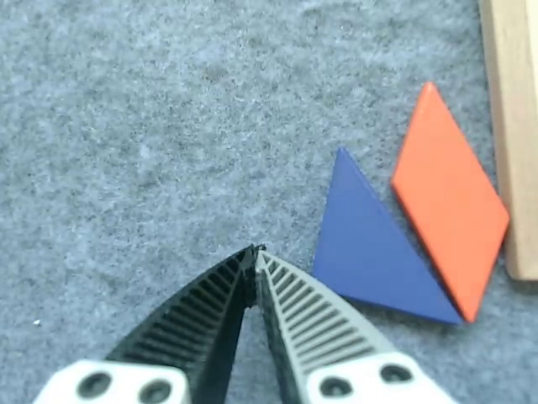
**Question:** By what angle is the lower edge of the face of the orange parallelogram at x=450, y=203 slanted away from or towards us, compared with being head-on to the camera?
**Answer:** 3° towards us

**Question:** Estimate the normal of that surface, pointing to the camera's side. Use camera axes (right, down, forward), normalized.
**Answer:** x=-0.15, y=-0.06, z=-0.99

